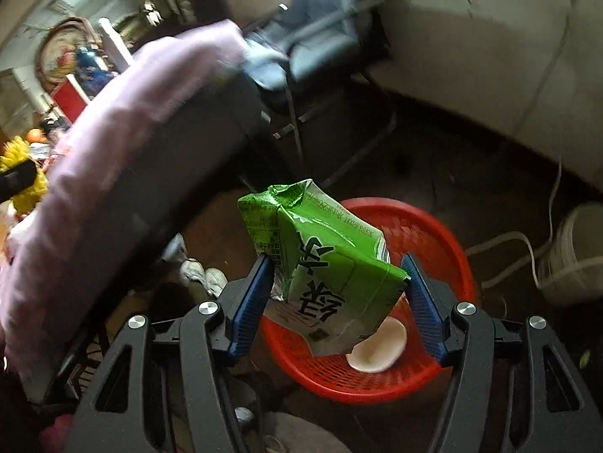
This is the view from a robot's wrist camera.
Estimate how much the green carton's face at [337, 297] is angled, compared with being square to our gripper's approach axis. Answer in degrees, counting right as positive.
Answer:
-6
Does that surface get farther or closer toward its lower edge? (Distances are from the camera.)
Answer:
Farther.
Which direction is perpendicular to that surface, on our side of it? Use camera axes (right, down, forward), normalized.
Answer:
[-0.24, 0.38, -0.90]
